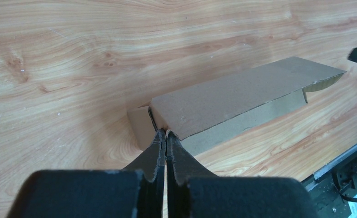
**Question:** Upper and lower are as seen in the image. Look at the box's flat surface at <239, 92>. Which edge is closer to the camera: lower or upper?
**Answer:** lower

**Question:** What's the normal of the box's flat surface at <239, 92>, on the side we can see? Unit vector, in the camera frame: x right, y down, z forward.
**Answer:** x=-0.01, y=-0.82, z=-0.58

